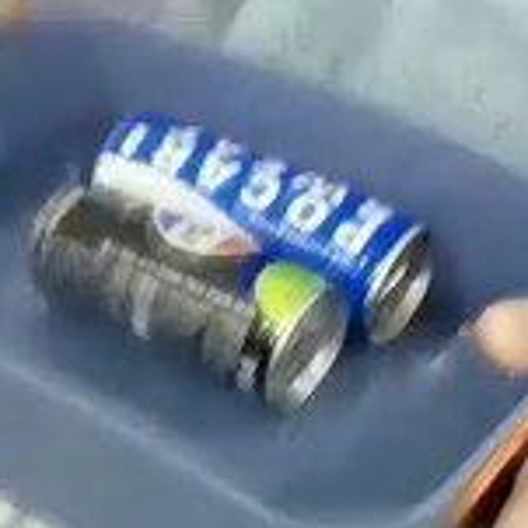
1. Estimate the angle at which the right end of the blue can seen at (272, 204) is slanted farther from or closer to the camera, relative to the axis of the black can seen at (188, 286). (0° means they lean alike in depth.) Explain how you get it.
Ends: right (431, 283); left (110, 134)
Axis, left to right (right, down, forward): (0.83, 0.41, -0.37)
Other ends: right (337, 357); left (37, 221)
Other axis, left to right: (0.84, 0.38, -0.38)
Result: 0°
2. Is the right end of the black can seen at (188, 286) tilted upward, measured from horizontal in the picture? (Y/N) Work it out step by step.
Ends: right (337, 357); left (37, 221)
Result: N
